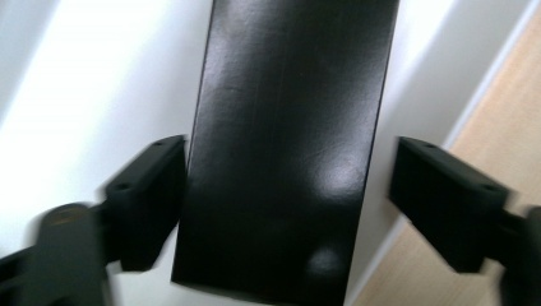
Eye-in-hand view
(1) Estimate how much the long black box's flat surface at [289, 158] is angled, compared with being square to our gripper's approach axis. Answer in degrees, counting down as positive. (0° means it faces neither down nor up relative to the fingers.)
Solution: -17
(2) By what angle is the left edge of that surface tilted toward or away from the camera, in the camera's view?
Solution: 0 degrees
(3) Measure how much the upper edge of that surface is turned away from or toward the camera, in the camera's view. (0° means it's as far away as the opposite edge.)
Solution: Toward by 2 degrees
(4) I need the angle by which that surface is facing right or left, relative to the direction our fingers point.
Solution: Left by 4 degrees
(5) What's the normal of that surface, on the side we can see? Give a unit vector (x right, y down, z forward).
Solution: (-0.06, 0.02, -1.00)
